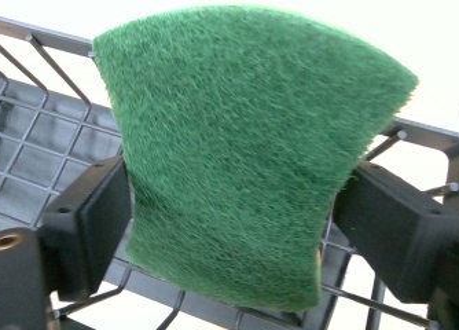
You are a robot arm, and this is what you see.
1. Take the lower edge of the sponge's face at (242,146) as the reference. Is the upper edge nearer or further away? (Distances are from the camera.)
nearer
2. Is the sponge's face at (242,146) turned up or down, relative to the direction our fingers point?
down
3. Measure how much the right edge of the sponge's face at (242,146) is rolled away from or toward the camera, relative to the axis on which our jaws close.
toward the camera by 14°
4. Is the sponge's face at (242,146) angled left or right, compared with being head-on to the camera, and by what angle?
left by 9°
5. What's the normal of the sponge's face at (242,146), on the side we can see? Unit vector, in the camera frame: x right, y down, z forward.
(-0.18, 0.46, -0.87)
